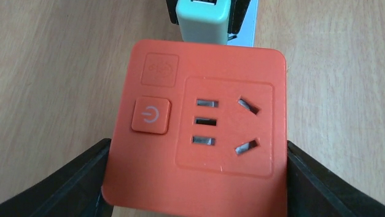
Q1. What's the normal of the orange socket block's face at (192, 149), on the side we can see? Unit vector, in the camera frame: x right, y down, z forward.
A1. [-0.07, -0.19, -0.98]

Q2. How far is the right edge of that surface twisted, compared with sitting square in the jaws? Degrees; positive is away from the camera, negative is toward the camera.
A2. -3

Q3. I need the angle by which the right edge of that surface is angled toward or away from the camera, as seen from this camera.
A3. toward by 4°

